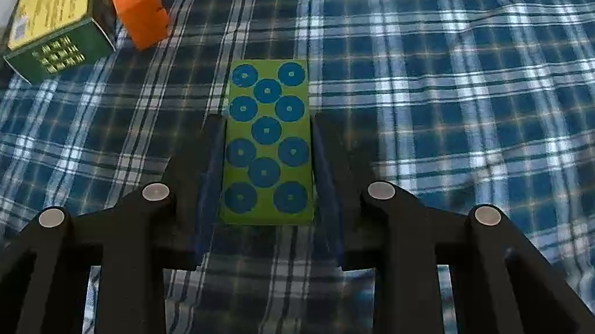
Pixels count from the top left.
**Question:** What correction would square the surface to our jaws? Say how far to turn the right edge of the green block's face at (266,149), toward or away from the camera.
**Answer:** turn it away from the camera by 4 degrees

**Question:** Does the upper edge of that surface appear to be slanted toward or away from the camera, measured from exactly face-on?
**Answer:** away from the camera

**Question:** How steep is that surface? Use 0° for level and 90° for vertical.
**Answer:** 9 degrees

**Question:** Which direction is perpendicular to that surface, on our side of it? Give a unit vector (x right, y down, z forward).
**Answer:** [0.01, -0.22, -0.98]

